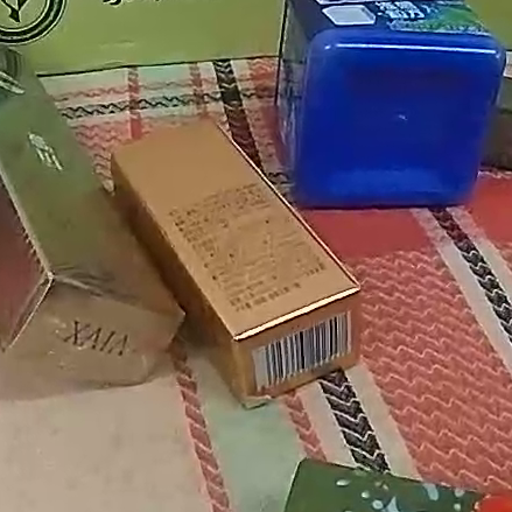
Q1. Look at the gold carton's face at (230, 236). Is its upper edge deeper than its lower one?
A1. yes

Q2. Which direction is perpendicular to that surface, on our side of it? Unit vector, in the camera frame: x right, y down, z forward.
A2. (-0.03, -0.75, -0.67)

